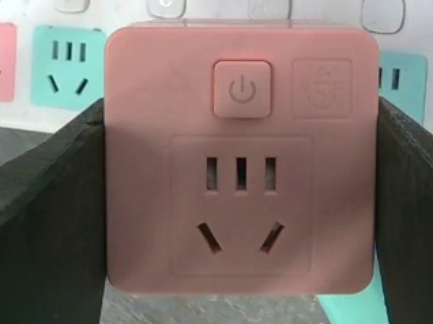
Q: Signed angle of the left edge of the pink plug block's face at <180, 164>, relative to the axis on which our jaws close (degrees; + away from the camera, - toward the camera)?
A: -2
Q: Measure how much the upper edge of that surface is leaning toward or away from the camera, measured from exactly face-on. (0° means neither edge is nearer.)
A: 12 degrees toward
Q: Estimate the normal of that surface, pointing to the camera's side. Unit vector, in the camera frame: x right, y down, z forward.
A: (-0.02, 0.20, -0.98)
